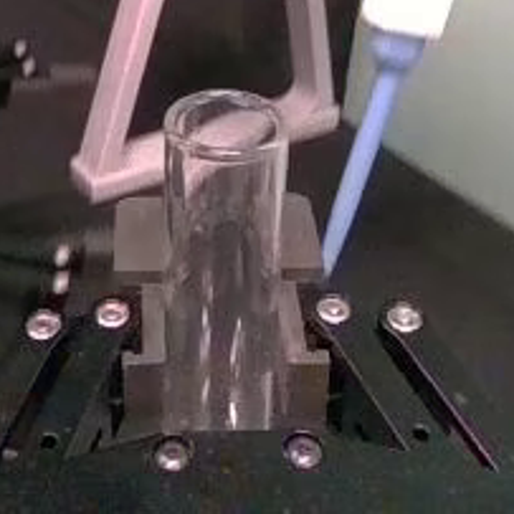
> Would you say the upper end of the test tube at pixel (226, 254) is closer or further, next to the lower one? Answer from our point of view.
closer
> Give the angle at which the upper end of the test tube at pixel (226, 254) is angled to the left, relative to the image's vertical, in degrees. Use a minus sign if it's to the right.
2
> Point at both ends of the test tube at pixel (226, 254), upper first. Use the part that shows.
(221, 92) and (231, 433)
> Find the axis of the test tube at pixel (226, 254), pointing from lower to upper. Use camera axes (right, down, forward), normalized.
[-0.01, -0.91, -0.42]
